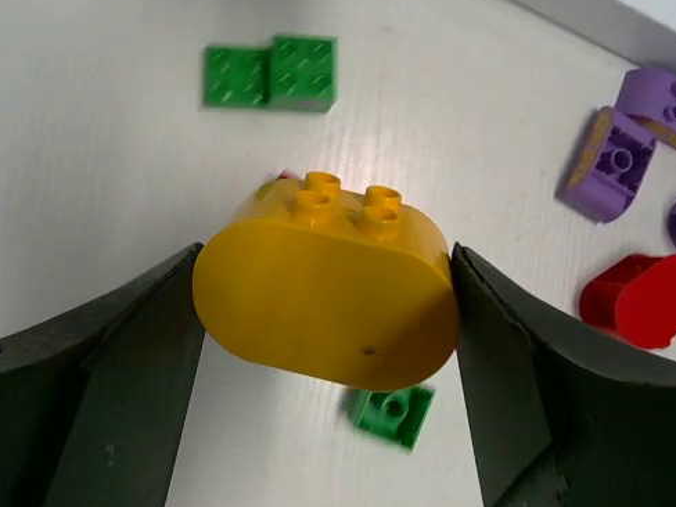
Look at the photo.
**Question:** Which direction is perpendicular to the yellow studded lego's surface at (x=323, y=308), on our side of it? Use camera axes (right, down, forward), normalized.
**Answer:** x=-0.09, y=0.44, z=-0.89

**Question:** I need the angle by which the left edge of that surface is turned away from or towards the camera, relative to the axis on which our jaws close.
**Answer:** Away from the camera by 3°.

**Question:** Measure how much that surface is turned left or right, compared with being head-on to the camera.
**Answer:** Left by 7°.

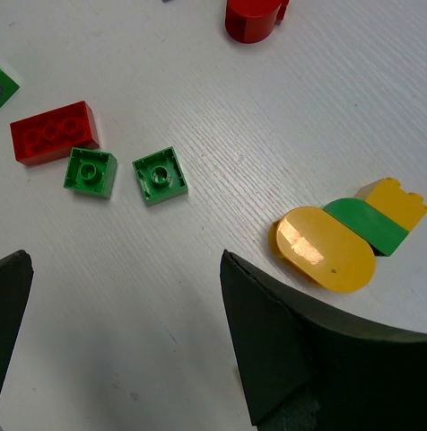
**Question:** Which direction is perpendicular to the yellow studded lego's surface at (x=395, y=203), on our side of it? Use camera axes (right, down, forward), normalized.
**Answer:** x=0.06, y=-0.15, z=-0.99

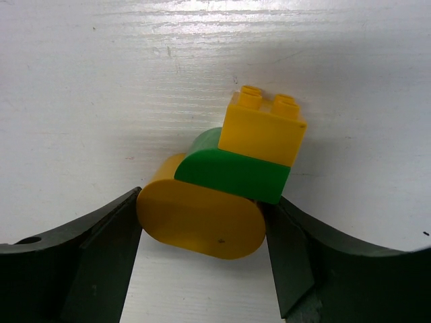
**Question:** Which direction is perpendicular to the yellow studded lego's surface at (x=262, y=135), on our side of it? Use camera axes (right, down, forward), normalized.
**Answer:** x=-0.15, y=0.39, z=-0.91

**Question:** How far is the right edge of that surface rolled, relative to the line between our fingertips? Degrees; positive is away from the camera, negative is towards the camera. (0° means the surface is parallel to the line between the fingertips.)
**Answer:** -8

